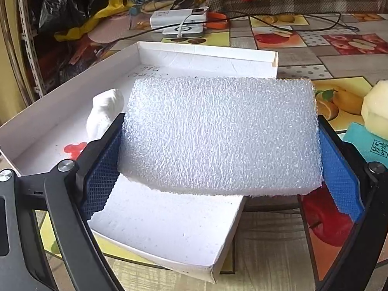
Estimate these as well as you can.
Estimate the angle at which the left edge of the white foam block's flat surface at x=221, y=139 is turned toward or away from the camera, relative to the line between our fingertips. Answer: 1° away
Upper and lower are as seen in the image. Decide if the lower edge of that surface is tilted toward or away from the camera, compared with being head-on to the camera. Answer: toward
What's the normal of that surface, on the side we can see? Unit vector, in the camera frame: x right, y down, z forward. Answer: (-0.11, -0.21, -0.97)
